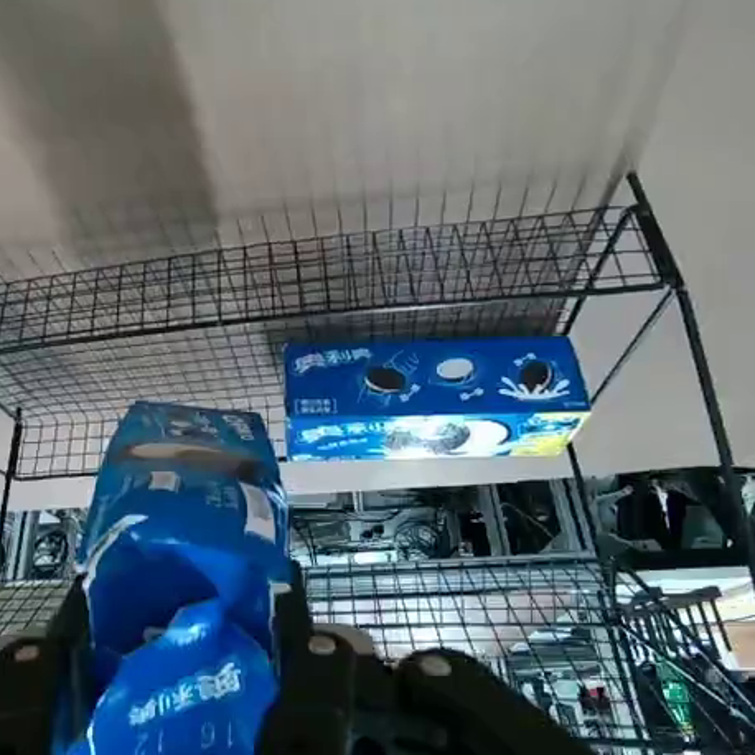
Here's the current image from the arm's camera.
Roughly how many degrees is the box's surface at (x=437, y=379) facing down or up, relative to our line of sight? 30° up
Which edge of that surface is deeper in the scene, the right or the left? the right edge
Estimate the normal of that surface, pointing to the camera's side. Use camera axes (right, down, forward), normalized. (0.09, -0.49, -0.87)
